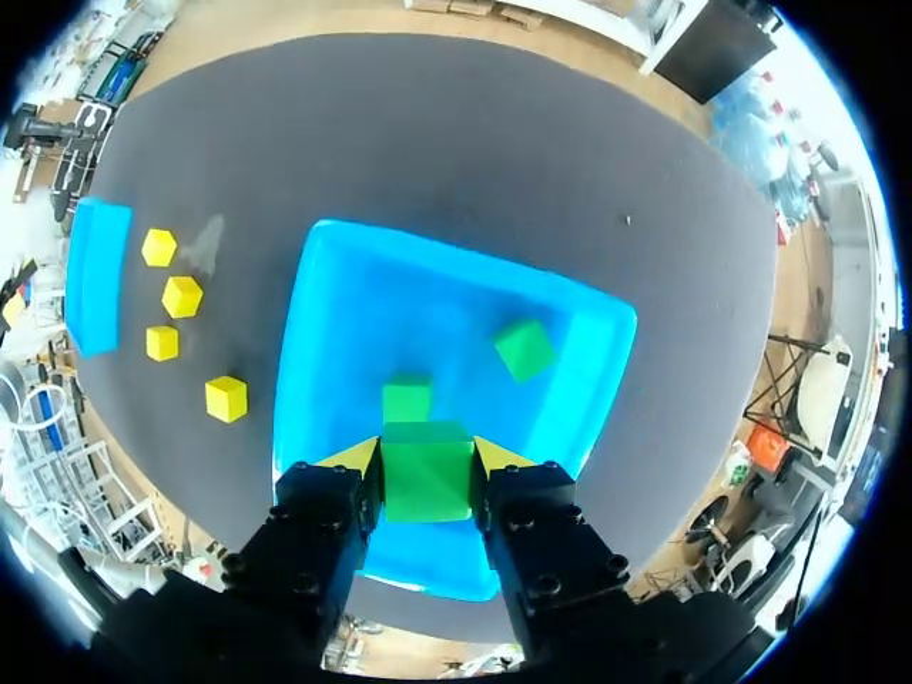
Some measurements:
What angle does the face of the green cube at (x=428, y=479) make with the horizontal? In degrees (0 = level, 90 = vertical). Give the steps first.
Normal (right, down, forward): [0.11, -0.01, -0.99]
Up: [-0.06, 0.17, -0.98]
Result: 14 degrees

